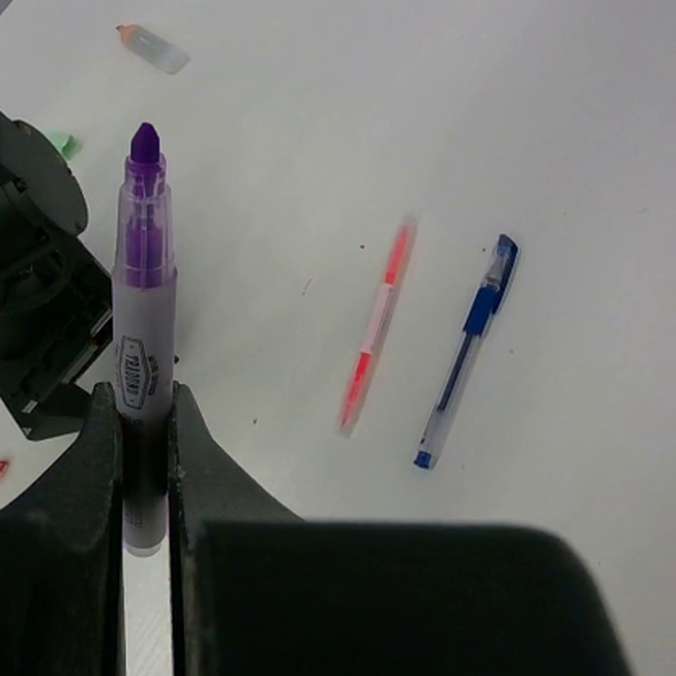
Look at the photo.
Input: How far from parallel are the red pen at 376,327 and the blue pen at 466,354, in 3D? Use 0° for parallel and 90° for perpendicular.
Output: 6°
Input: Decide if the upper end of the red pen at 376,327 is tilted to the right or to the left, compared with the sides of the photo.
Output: To the right
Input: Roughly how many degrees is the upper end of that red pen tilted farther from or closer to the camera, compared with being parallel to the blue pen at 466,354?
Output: 3° farther from the camera
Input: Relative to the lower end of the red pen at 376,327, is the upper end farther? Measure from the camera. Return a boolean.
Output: True
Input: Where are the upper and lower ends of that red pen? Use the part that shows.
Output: 410,218 and 343,433
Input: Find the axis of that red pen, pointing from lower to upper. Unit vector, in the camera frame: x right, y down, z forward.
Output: x=0.29, y=-0.89, z=0.34
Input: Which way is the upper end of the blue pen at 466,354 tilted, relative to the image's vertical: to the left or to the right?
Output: To the right
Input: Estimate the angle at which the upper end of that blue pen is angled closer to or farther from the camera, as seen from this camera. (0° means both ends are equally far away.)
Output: 20° farther from the camera
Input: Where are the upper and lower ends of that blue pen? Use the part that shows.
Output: 512,237 and 421,467
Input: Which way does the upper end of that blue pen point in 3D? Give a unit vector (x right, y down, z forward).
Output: x=0.38, y=-0.88, z=0.29
